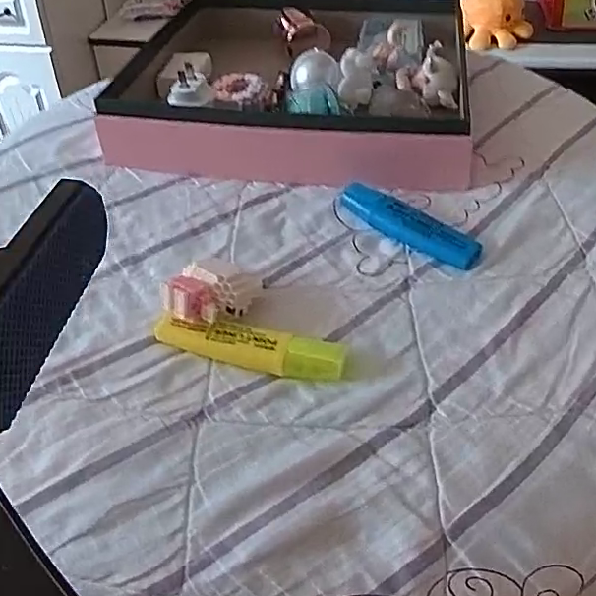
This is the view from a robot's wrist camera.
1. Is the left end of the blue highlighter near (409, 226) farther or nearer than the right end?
farther
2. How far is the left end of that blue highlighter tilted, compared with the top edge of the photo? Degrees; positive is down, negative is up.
-28
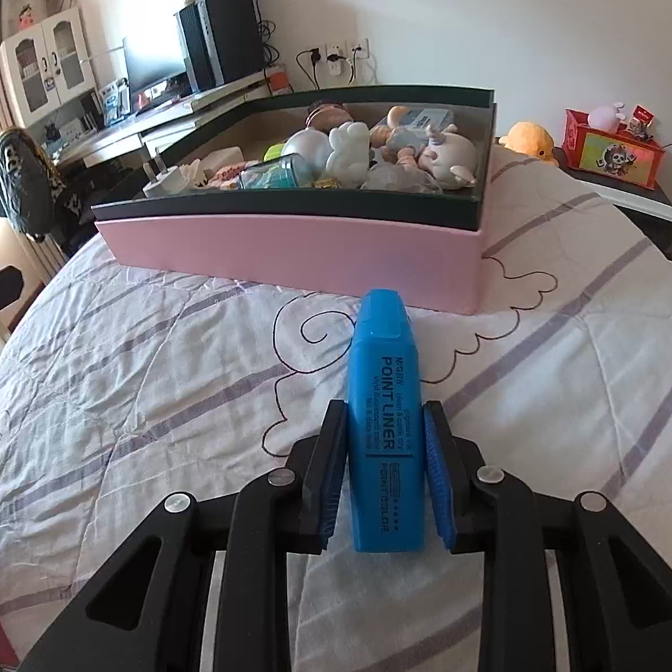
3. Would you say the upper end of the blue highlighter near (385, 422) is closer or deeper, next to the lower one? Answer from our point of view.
deeper
